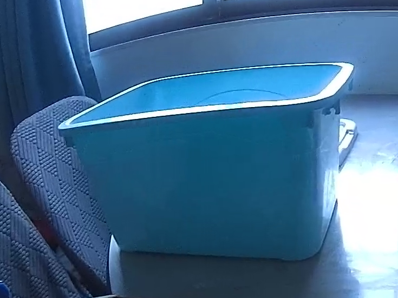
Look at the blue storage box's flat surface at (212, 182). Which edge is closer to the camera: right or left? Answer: right
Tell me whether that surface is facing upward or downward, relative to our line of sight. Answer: down
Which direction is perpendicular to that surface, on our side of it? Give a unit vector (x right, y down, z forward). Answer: x=-0.40, y=0.46, z=-0.79
